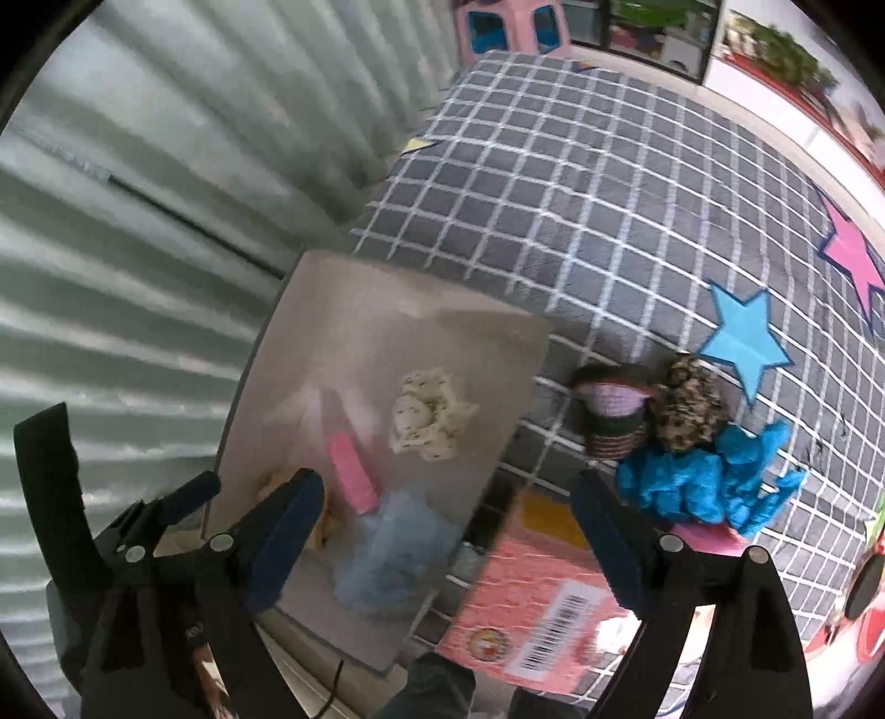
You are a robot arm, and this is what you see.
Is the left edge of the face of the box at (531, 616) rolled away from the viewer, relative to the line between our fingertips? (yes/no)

yes

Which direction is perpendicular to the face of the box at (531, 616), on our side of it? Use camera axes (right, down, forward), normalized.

x=-0.27, y=-0.21, z=-0.94

